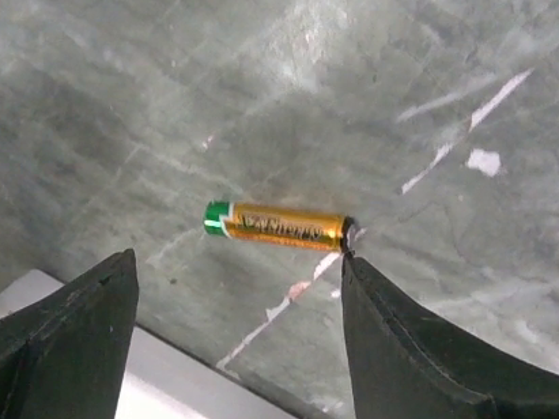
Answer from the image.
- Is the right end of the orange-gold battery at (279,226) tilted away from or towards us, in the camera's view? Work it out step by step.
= Ends: right (354,235); left (205,216)
Axis, left to right (right, down, forward): x=0.92, y=0.10, z=-0.37
Result: towards
